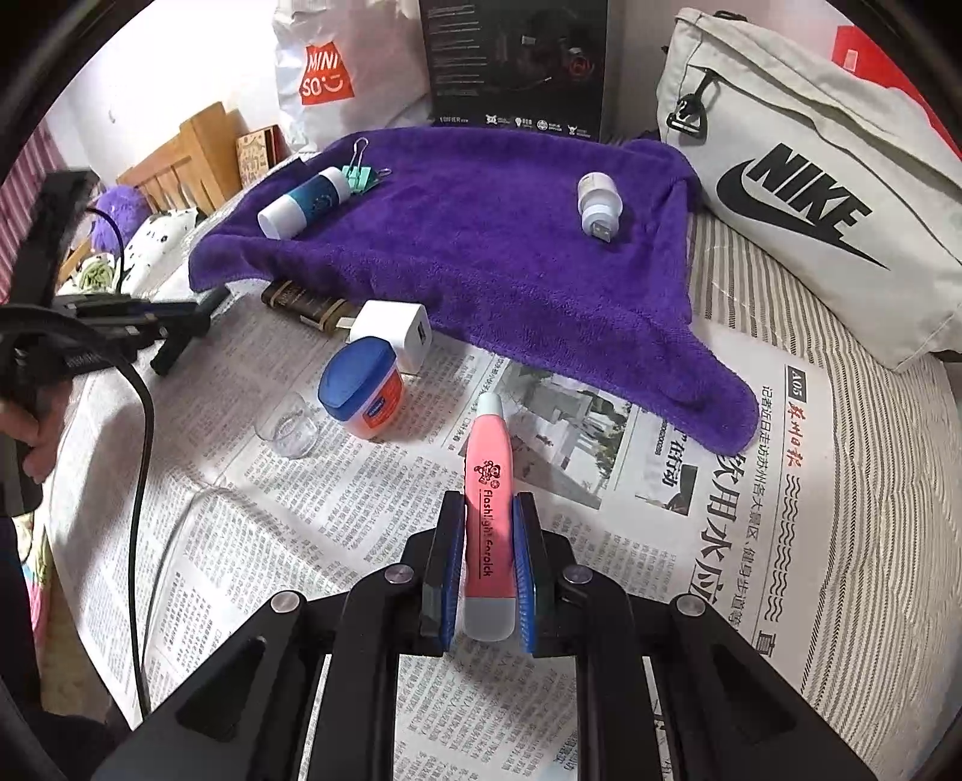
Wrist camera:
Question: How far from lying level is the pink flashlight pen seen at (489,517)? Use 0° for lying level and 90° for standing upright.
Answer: 3°

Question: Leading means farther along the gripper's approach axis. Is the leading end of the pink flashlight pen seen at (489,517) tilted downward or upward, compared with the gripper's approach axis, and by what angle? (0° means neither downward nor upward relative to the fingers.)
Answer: Up by 41°

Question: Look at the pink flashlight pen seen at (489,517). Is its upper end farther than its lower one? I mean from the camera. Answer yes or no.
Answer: Yes

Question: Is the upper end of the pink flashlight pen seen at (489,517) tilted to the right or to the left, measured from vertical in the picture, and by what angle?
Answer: 0°

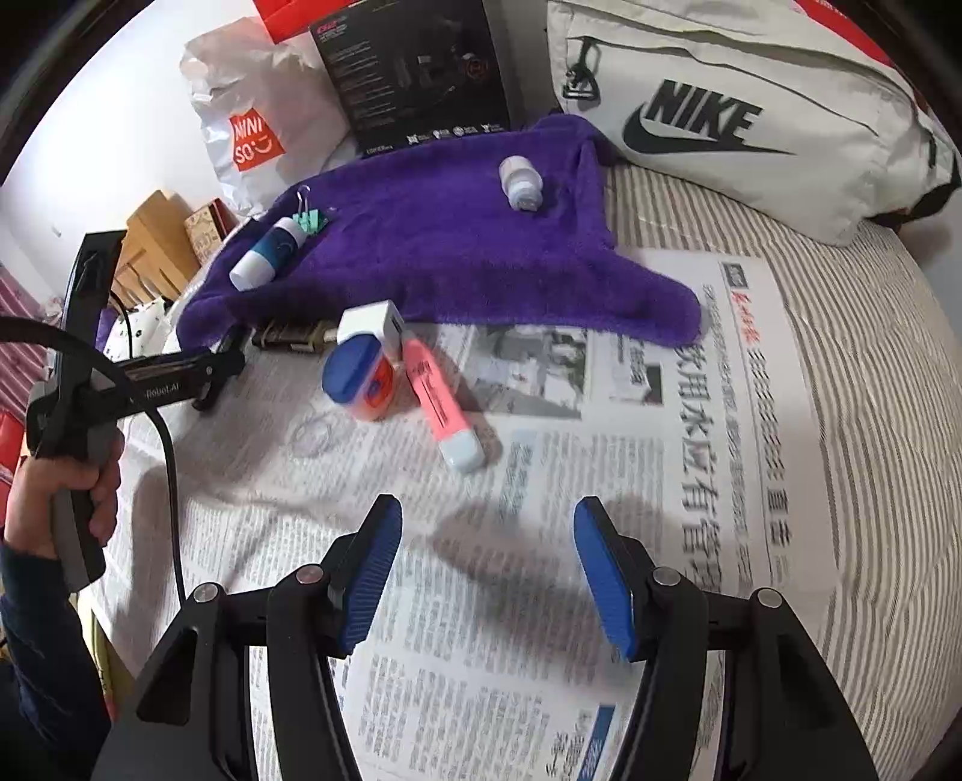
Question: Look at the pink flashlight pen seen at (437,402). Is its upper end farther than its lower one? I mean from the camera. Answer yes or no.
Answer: Yes

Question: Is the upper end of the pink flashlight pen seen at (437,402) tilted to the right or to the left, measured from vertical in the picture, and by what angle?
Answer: Left by 26°

